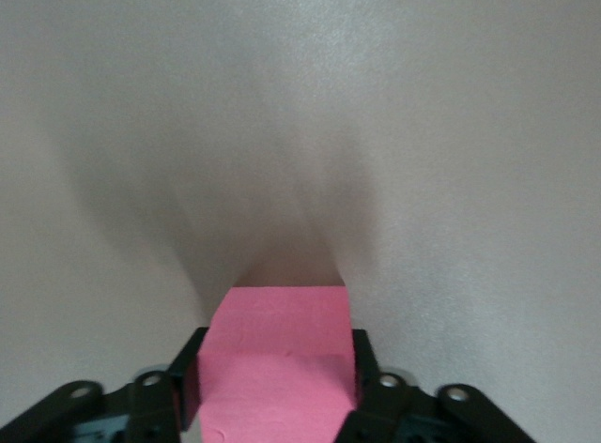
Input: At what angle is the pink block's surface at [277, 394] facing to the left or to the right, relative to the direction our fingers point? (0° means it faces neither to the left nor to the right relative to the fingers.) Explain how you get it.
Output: Normal (right, down, forward): x=-0.05, y=0.14, z=-0.99
Fingers: x=0.01, y=-0.09, z=1.00
Result: 3 degrees to the left
